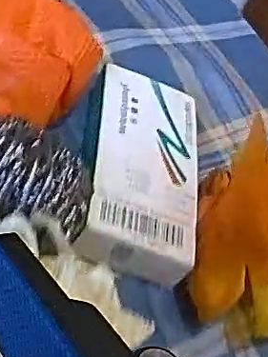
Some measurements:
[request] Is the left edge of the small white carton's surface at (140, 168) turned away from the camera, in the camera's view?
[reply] No
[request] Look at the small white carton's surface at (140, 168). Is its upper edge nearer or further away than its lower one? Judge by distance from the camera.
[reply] Further away
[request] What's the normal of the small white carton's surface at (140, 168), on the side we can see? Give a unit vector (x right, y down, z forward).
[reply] x=0.46, y=-0.56, z=-0.69
